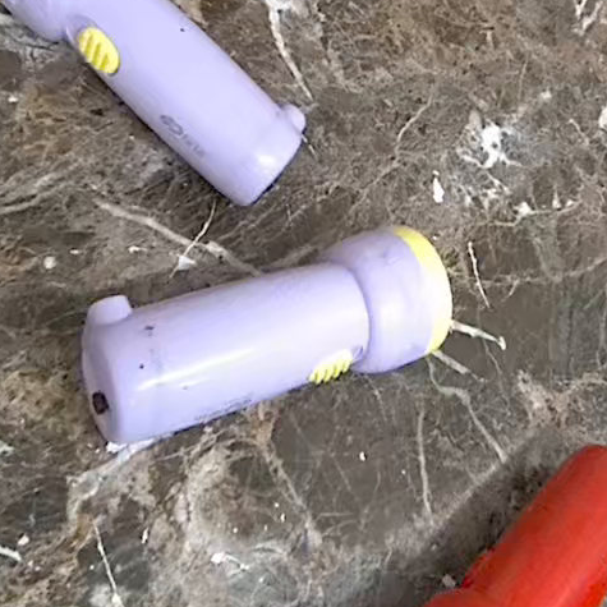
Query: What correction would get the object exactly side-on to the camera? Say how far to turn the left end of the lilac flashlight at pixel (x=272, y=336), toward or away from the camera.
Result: Turn it 27 deg away from the camera.
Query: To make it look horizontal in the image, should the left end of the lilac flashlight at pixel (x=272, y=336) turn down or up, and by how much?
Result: Turn it 17 deg up.
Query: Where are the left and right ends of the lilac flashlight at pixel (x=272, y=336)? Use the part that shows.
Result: (x=85, y=394) and (x=449, y=281)
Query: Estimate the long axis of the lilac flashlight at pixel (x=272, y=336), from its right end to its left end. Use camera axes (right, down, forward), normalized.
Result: [-0.85, 0.23, -0.48]
